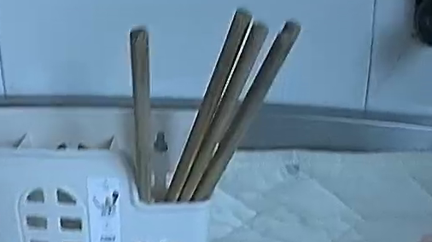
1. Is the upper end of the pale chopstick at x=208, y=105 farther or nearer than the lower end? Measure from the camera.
nearer
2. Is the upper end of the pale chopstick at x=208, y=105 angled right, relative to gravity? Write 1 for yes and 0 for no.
1
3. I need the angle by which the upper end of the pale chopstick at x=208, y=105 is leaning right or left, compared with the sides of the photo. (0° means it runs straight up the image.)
22° right
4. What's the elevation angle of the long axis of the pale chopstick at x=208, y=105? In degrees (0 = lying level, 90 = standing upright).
63°
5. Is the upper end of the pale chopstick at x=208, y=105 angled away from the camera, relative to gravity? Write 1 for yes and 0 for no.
0
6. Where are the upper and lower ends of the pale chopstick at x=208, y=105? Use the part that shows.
x=245, y=10 and x=169, y=201
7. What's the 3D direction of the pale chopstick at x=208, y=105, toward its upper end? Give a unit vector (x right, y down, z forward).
(0.30, -0.68, -0.67)
